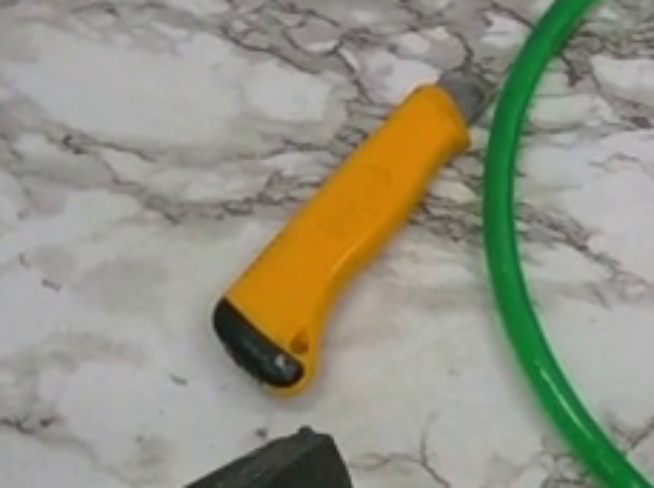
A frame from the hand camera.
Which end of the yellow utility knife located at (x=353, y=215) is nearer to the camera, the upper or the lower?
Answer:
the lower end
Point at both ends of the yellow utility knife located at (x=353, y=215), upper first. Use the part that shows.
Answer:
(x=473, y=75) and (x=230, y=362)
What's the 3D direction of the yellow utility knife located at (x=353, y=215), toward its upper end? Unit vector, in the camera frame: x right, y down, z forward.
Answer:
[0.59, -0.72, 0.36]
